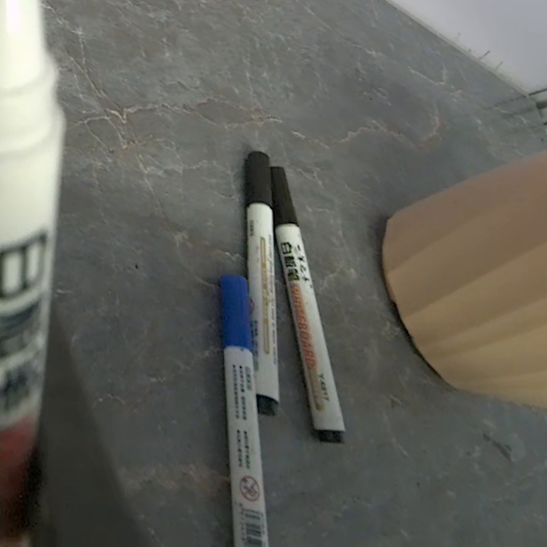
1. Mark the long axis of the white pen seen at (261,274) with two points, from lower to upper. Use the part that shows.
(268,414) and (255,151)
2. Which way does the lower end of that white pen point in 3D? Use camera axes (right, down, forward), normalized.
(-0.02, 0.91, -0.40)
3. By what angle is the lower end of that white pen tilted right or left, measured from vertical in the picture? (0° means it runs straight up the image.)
right by 3°
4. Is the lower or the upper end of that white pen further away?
upper
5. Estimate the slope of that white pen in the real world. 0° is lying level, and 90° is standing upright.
2°
